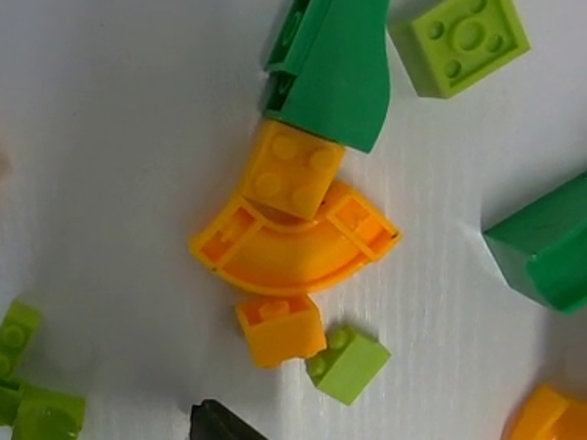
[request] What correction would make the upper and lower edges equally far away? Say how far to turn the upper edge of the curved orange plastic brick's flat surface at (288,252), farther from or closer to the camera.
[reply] turn it 23 deg farther from the camera
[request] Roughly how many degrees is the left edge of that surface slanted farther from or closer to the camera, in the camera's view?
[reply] 16 deg closer to the camera
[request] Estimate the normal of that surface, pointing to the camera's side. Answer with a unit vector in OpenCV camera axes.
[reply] [0.27, 0.33, -0.90]
